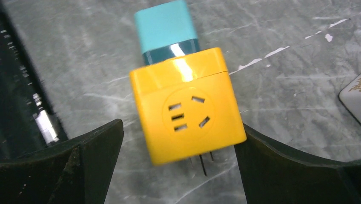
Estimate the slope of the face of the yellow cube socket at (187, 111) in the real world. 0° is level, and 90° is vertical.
2 degrees
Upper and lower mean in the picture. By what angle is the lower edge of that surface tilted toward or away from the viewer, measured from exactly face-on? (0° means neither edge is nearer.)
2 degrees away
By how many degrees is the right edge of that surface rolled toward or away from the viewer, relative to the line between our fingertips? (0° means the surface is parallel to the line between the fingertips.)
0 degrees
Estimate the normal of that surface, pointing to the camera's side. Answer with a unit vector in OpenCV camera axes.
(-0.02, -0.01, -1.00)
